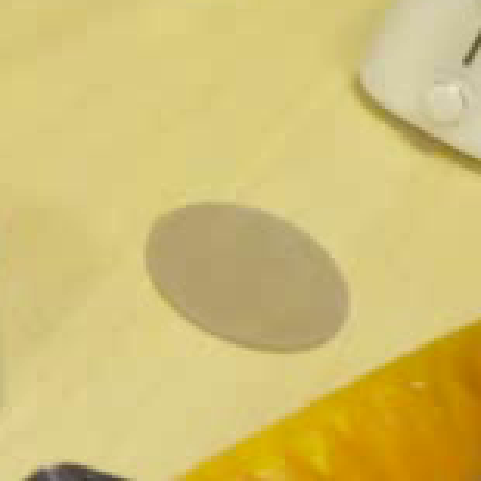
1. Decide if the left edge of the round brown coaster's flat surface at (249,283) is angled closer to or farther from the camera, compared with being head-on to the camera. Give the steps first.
Normal (right, down, forward): [0.28, -0.72, -0.63]
Result: closer
